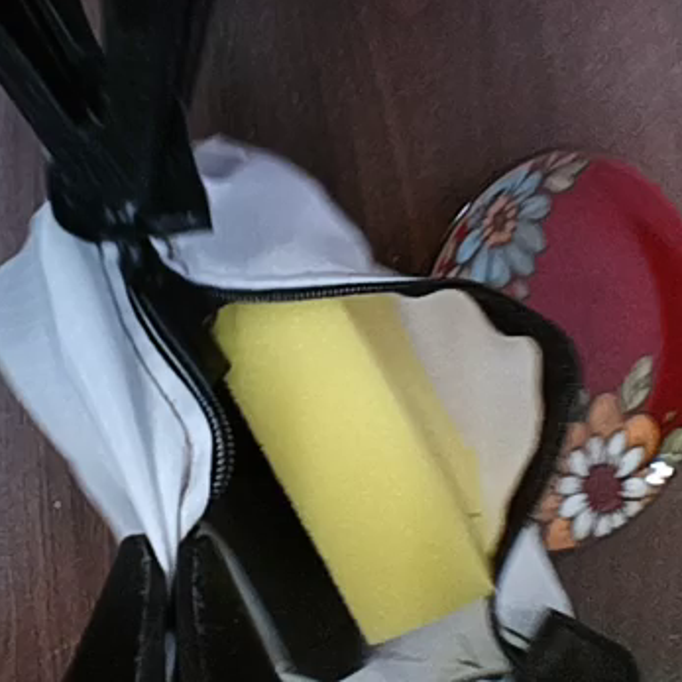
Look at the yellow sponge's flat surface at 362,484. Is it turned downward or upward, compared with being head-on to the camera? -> downward
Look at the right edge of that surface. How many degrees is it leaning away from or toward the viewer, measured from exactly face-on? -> away from the viewer by 3 degrees
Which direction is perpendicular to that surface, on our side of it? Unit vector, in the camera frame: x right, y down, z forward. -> [0.02, 0.08, -1.00]
